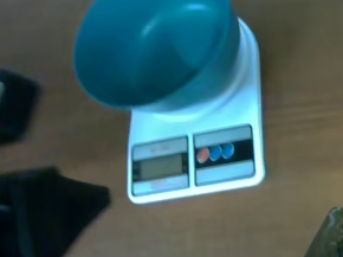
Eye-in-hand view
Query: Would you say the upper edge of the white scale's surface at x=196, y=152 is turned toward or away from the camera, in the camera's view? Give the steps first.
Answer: Normal (right, down, forward): (-0.56, -0.18, -0.81)
Result: Away from the camera.
